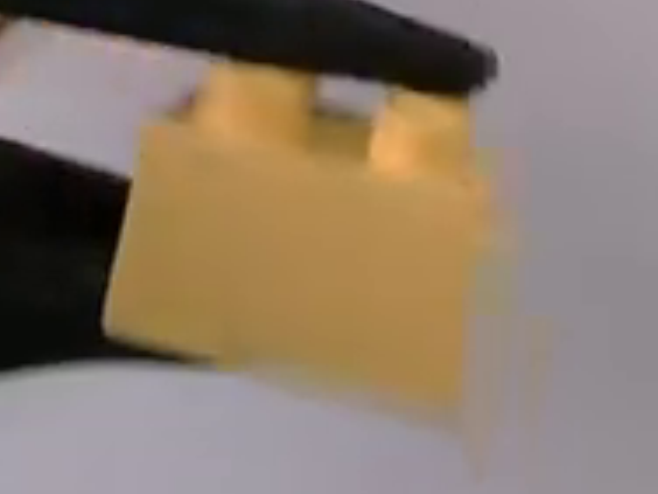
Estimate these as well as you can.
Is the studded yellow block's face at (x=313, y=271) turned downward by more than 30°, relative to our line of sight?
no
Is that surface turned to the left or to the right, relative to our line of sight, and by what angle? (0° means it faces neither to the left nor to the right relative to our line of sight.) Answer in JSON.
{"direction": "left", "degrees": 4}
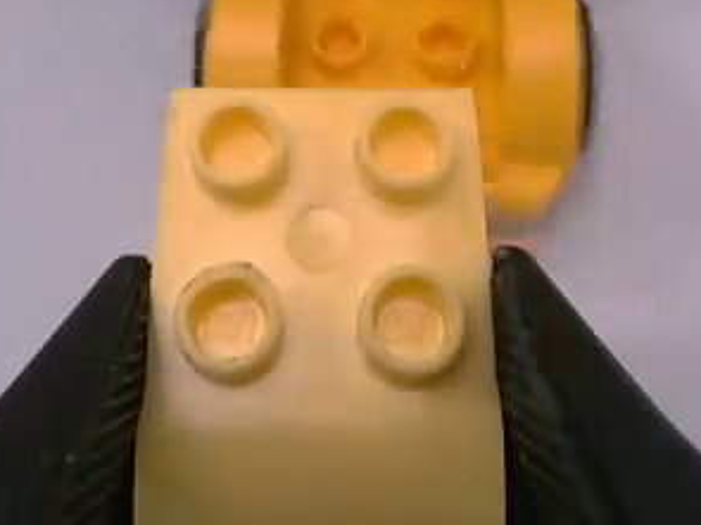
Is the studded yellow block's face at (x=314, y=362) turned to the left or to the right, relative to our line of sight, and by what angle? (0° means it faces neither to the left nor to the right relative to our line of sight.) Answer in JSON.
{"direction": "left", "degrees": 2}
